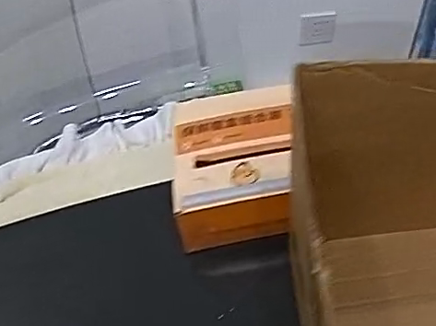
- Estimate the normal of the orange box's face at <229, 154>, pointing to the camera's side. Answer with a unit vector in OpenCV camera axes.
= [-0.14, -0.63, -0.77]
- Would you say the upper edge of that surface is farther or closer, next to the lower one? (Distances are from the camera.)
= farther
